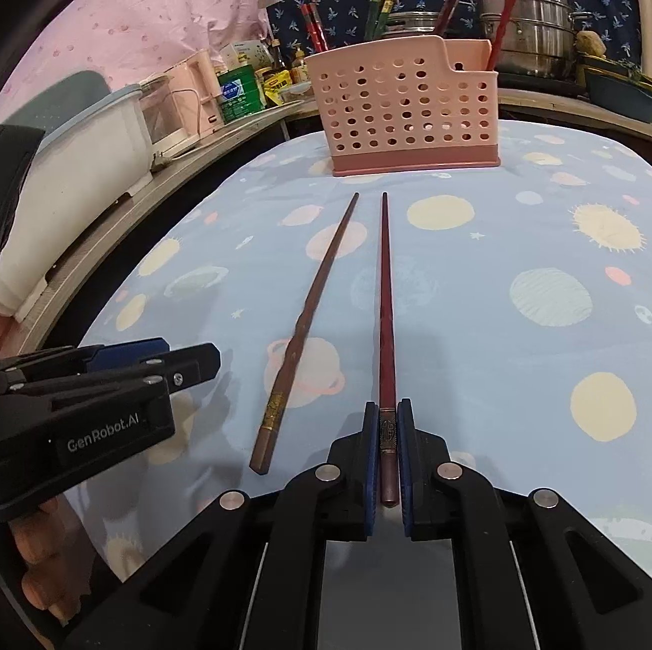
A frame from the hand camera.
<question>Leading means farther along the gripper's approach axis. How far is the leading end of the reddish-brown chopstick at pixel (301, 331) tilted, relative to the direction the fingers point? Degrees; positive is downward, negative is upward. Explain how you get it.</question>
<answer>Ends: upper (357, 192); lower (257, 473)
Axis, lower to upper (right, down, forward): [0.24, -0.76, 0.60]
Fingers: [0.20, -0.22, 0.95]
Result: -37</answer>
